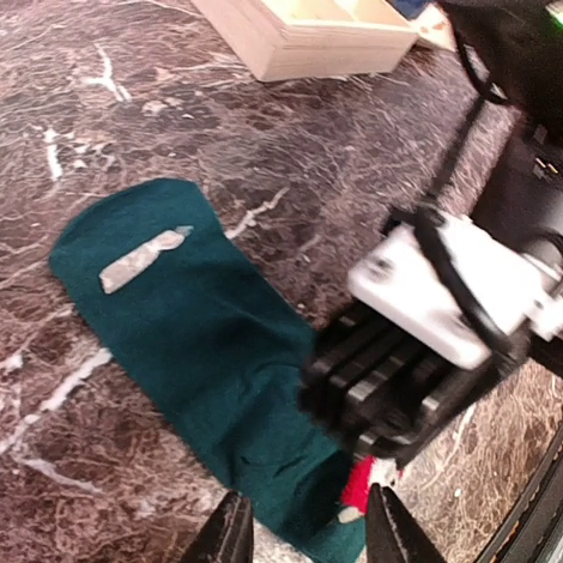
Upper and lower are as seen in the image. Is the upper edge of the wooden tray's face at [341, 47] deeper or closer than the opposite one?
Closer
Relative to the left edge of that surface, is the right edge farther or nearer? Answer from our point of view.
Farther
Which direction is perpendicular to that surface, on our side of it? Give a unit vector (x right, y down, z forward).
[0.54, 0.81, -0.22]
